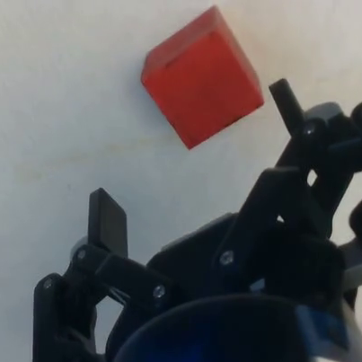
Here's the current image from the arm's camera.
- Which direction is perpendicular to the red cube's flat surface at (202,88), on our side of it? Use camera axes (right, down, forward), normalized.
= (-0.05, 0.46, -0.89)
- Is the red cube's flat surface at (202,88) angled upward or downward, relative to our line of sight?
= Down
